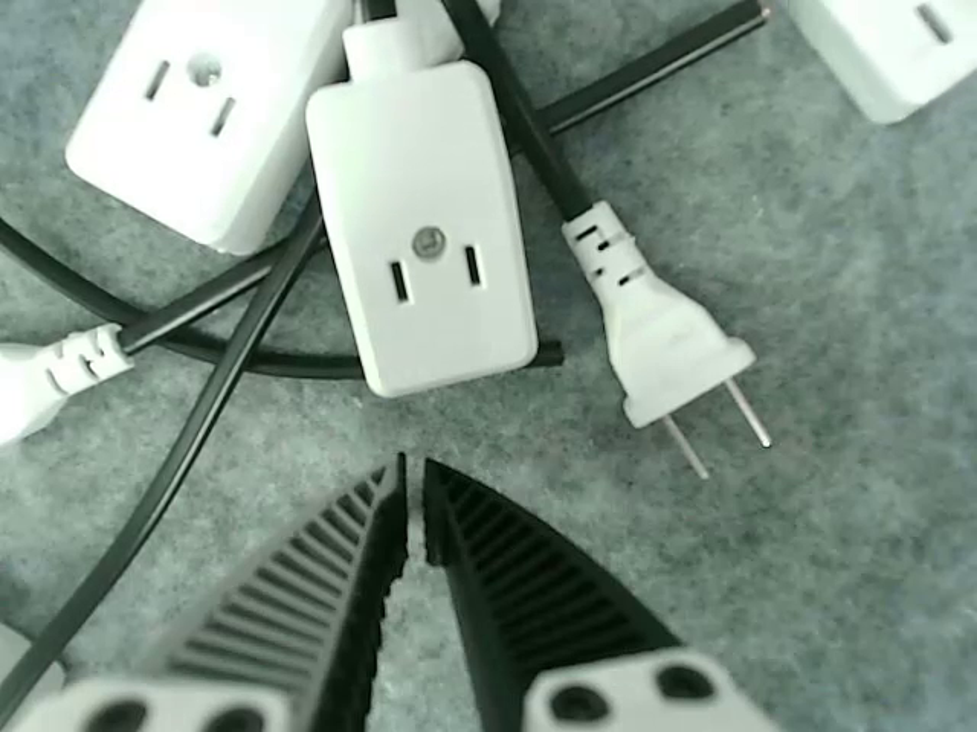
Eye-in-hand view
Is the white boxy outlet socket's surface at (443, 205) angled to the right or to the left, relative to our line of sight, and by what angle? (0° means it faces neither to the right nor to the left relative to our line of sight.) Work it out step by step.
Normal (right, down, forward): [0.16, 0.29, -0.94]
Result: to the right by 6 degrees
